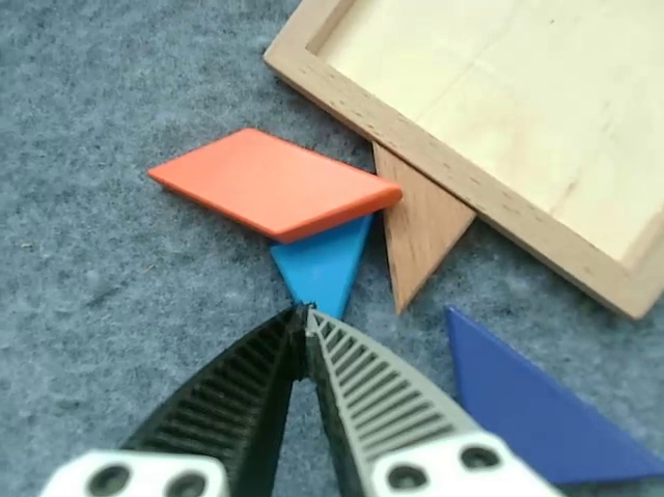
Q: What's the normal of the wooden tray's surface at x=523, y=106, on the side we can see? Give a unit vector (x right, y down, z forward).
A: [-0.14, -0.07, -0.99]
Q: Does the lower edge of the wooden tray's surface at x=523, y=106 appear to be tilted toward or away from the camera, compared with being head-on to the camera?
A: toward
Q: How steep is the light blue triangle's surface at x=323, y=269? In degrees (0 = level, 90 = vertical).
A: 4 deg
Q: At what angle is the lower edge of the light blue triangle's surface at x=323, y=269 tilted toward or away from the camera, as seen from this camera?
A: toward by 4 deg
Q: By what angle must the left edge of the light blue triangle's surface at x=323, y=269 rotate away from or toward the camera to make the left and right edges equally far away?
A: turn it toward the camera by 12 deg
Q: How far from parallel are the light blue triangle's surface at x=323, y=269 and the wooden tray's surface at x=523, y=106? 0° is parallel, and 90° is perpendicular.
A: 4 deg
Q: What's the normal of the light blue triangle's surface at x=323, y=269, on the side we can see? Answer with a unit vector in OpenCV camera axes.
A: [-0.19, -0.11, -0.98]
